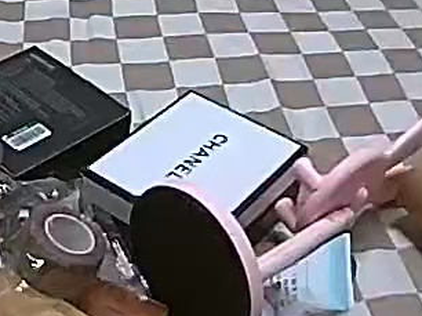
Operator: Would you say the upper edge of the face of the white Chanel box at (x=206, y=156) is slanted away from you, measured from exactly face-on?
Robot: yes
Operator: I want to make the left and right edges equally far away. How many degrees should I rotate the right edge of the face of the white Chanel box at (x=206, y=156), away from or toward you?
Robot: turn it toward me by 10 degrees
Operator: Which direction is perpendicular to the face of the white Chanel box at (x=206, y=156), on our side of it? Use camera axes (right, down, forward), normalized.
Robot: [0.11, -0.77, -0.62]
